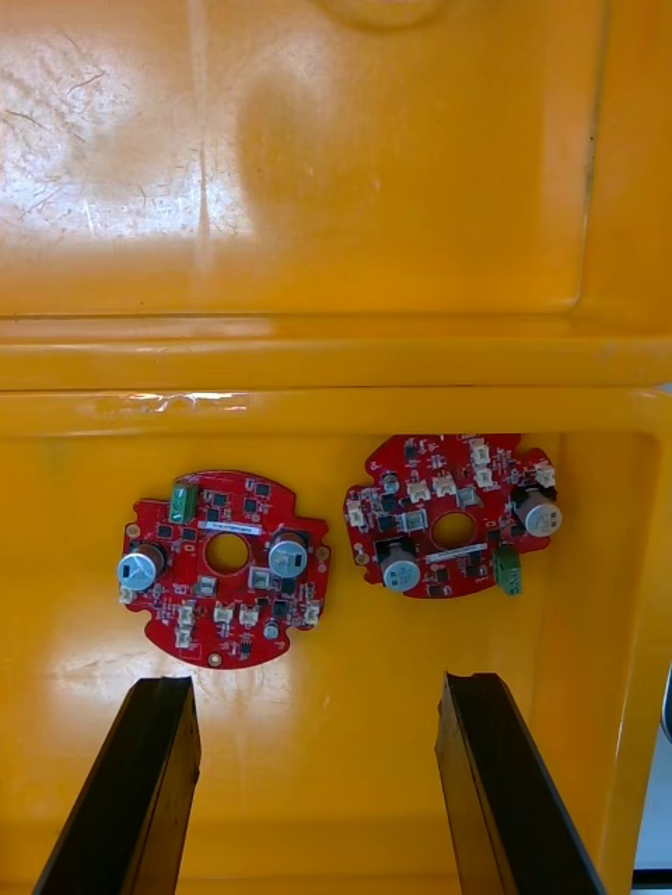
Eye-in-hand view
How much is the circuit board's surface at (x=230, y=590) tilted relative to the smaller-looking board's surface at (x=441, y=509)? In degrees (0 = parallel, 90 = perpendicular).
18 degrees
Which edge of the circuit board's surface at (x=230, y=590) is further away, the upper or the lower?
The lower edge
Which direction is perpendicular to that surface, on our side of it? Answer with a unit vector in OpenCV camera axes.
[0.06, 0.10, -0.99]
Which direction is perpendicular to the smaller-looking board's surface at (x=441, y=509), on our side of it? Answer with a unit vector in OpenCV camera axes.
[0.07, 0.41, -0.91]
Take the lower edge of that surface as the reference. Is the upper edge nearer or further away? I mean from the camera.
Nearer
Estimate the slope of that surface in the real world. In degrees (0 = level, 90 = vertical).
9 degrees
